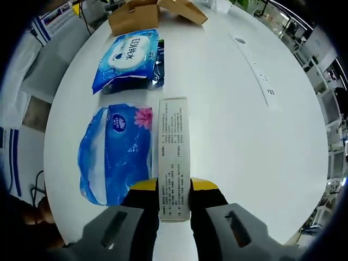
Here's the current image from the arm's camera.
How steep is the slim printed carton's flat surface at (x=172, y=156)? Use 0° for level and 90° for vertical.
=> 2 degrees.
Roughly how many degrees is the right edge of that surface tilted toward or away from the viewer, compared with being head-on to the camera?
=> 2 degrees toward the viewer.
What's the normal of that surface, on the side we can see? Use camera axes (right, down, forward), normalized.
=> x=-0.02, y=-0.21, z=-0.98
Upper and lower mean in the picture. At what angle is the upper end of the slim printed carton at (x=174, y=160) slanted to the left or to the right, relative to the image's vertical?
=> 1 degree to the left.
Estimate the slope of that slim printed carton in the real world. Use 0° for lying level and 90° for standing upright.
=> 2 degrees.
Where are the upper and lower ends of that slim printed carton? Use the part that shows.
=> (x=172, y=97) and (x=175, y=222)
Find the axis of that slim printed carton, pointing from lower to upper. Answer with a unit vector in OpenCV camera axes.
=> x=-0.02, y=-0.98, z=0.21
